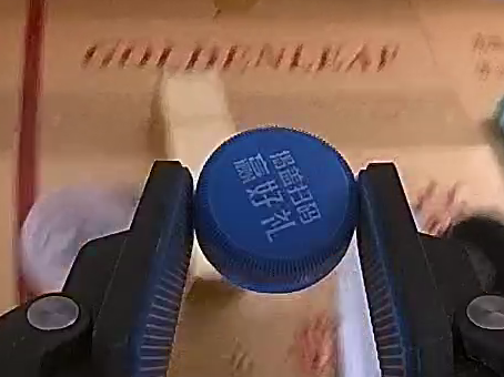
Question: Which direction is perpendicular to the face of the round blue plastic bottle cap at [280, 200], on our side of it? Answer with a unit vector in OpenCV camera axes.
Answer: (-0.02, -0.35, -0.94)

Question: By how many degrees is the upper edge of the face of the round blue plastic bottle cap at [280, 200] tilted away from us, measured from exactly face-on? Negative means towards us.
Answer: 19

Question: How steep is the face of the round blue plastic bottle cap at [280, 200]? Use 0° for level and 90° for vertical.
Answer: 16 deg

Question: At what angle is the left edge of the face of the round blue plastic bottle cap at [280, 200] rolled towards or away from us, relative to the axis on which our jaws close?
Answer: 0 deg

